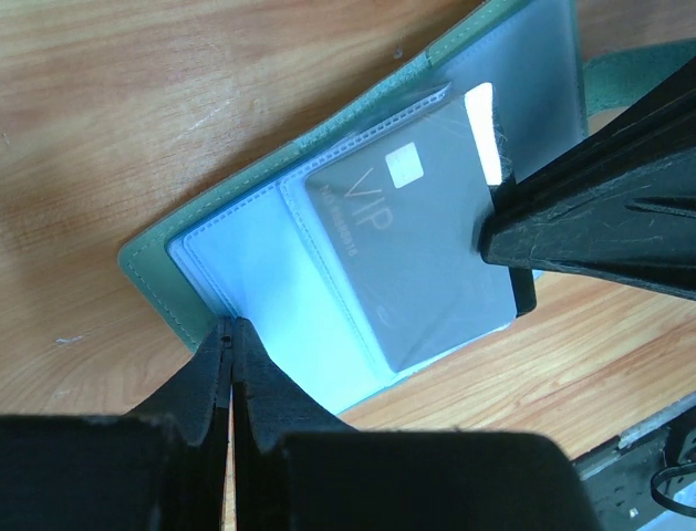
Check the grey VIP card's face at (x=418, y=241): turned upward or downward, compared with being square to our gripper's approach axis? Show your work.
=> Normal (right, down, forward): x=0.26, y=0.43, z=-0.86
Fingers: x=-0.14, y=-0.77, z=0.62
Result: Upward.
